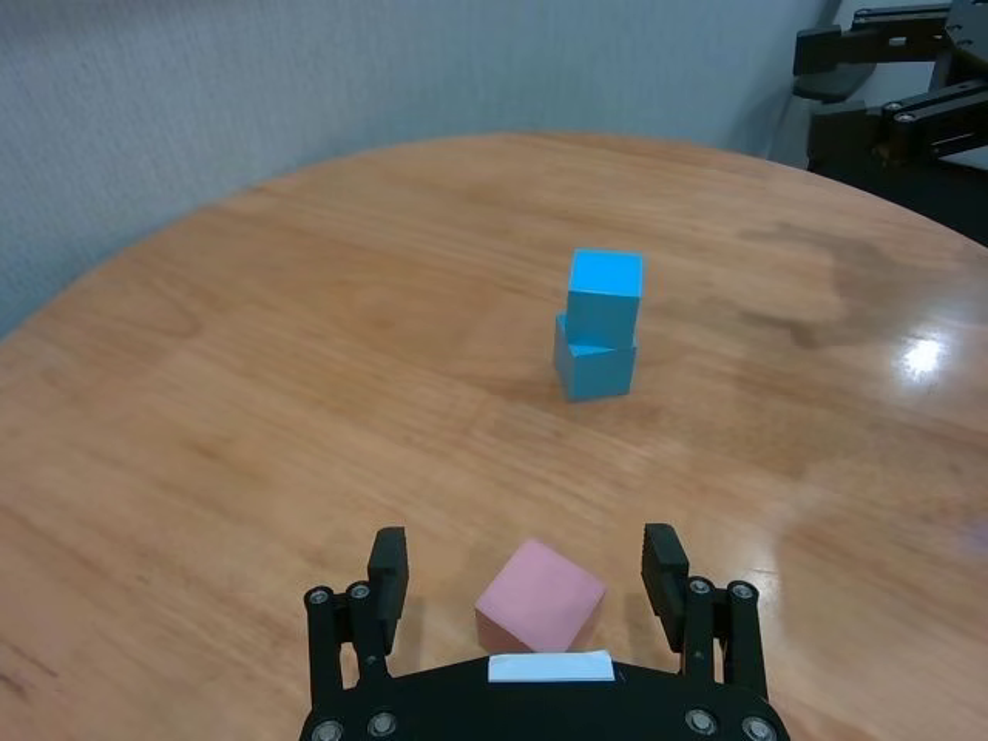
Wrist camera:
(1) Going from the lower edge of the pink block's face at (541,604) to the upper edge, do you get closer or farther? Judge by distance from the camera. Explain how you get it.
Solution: Normal (right, down, forward): [-0.03, -0.72, -0.69]
Result: farther
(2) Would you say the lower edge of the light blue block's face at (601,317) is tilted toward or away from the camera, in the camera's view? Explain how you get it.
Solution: Normal (right, down, forward): [-0.17, 0.70, -0.70]
Result: away
